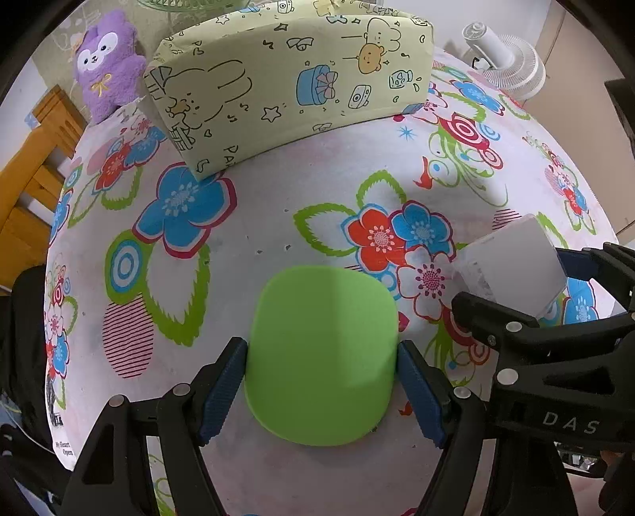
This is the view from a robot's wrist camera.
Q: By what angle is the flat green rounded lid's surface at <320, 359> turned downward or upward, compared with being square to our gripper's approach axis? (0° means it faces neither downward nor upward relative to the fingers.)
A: 36 degrees upward
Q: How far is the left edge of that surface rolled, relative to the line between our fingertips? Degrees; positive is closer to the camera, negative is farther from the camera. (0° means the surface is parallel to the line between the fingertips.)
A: 0
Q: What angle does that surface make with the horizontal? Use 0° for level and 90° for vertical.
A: 3 degrees
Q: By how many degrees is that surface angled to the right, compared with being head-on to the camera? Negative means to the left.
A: 1
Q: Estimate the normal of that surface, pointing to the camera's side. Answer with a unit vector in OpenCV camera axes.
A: [0.00, -0.42, -0.91]
